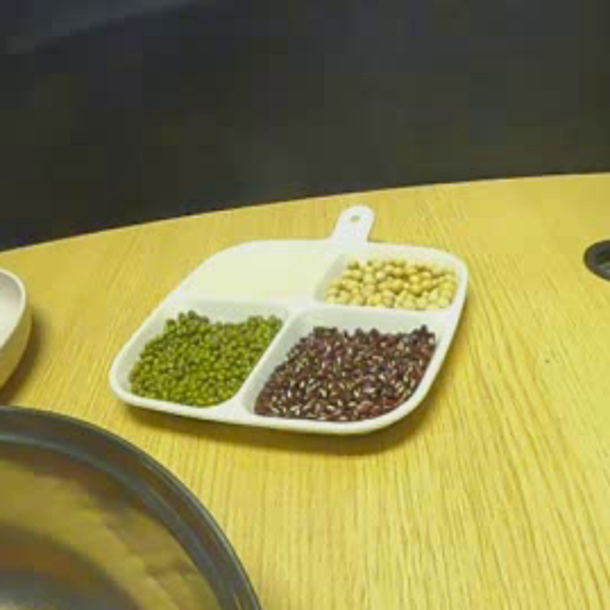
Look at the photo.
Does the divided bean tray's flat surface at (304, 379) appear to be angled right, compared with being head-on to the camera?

No

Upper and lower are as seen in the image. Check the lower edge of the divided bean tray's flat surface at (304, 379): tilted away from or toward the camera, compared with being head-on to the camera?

Toward the camera

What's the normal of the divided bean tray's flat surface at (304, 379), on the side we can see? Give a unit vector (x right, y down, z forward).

(-0.20, -0.82, -0.54)

